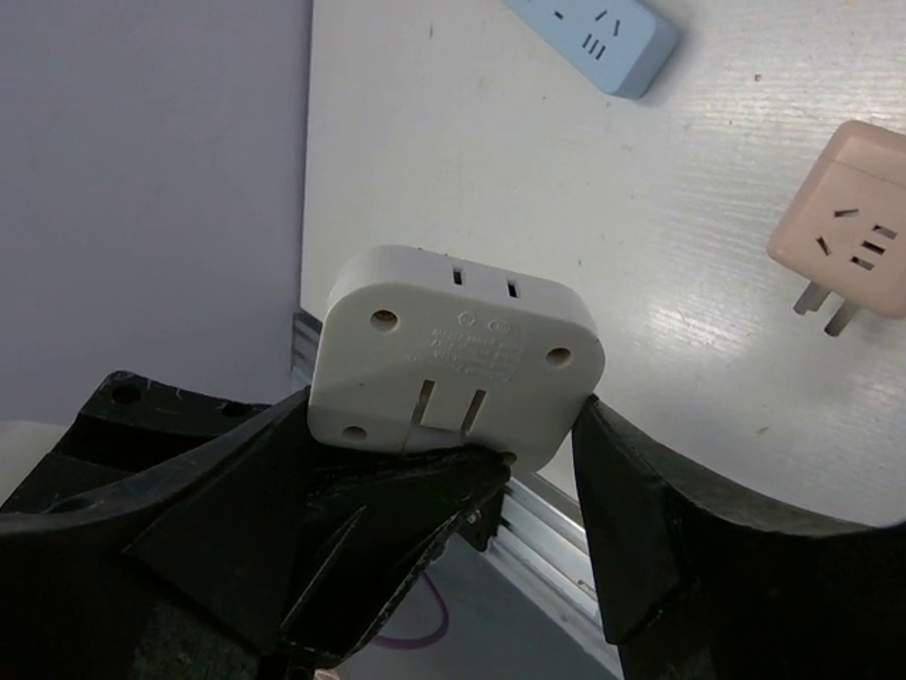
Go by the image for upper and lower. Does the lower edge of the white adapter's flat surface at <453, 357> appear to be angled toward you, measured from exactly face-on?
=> no
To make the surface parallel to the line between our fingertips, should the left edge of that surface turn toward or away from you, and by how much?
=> turn it 4° away from me
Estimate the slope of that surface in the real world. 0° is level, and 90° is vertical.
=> 57°
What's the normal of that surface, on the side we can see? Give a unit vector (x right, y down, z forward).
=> [0.05, 0.57, -0.82]
